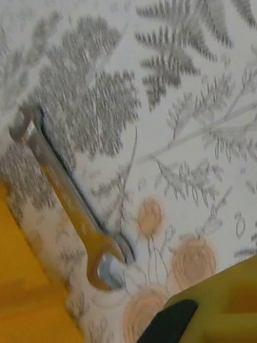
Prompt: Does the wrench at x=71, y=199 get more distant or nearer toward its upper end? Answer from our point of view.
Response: More distant

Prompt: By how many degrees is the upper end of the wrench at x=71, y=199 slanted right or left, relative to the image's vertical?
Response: Left by 31°

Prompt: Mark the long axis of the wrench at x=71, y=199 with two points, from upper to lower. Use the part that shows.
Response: x=15, y=108 and x=123, y=285

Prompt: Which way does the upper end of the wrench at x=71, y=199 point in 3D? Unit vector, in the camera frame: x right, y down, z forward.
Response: x=-0.47, y=-0.69, z=0.55

